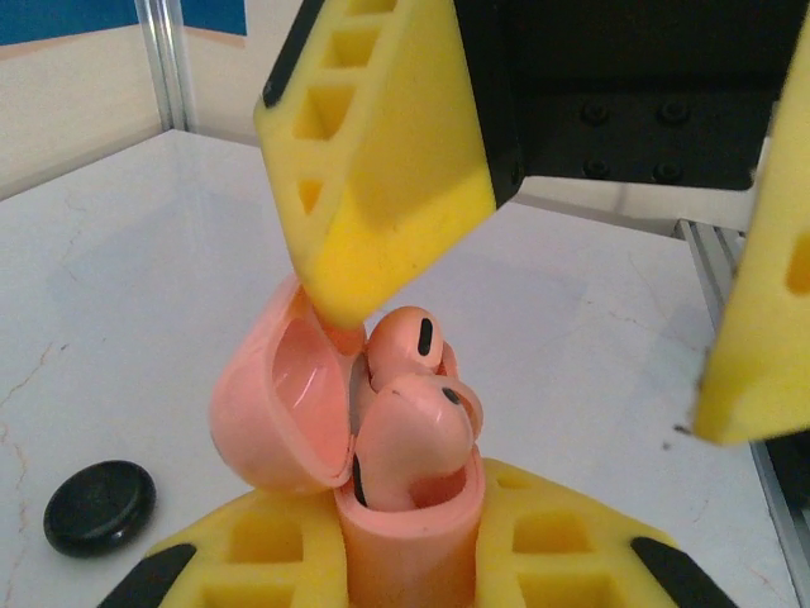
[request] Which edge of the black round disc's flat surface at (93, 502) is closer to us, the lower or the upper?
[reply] Lower.
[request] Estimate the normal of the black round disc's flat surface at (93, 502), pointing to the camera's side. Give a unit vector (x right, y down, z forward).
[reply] [0.13, -0.78, -0.61]
